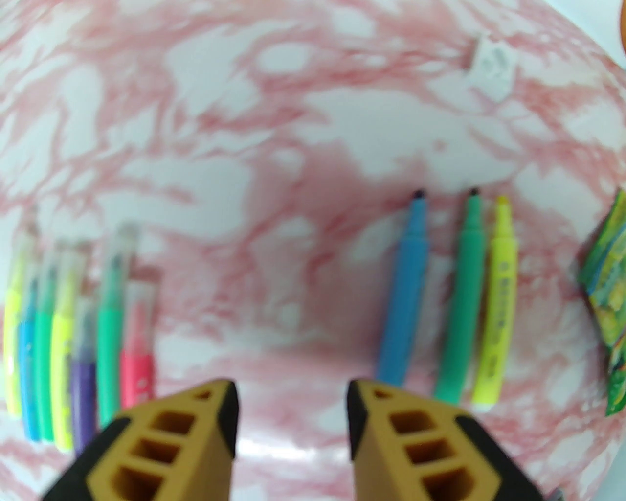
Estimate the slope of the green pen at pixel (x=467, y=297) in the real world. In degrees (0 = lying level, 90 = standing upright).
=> 2°.
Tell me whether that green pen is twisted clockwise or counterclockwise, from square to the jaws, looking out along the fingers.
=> CW.
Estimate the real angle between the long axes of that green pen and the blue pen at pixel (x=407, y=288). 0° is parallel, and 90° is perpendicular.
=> 3°.
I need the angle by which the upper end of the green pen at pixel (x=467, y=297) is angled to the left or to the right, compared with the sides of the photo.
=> Right by 7°.
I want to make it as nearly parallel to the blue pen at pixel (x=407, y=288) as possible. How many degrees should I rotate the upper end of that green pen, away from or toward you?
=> Turn it toward me by 1°.
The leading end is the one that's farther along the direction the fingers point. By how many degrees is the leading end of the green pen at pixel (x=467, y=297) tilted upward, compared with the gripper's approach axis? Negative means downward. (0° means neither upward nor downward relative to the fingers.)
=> 53
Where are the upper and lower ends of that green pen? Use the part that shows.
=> (x=473, y=188) and (x=446, y=403)
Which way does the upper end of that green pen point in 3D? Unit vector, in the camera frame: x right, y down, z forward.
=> [0.16, -0.98, 0.13]
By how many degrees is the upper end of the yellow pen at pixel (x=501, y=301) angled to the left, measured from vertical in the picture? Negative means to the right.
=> -5
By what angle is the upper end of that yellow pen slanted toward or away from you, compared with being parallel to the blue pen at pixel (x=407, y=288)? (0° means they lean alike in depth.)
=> Toward by 2°.
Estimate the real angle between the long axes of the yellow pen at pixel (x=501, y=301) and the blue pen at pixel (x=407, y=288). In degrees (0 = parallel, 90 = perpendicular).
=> 5°.
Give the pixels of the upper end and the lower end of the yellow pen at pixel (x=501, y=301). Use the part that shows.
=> (x=502, y=196) and (x=484, y=404)
